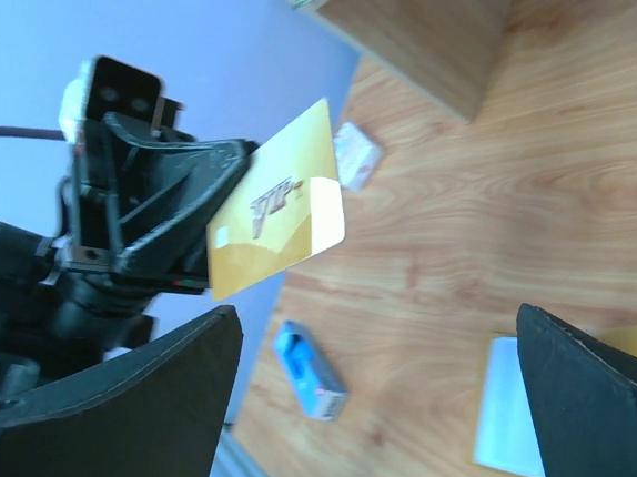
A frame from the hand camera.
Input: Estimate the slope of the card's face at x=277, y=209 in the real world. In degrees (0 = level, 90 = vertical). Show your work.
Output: Normal (right, down, forward): [-0.78, -0.16, -0.61]
Up: [-0.83, -0.36, -0.42]
Result: 16 deg
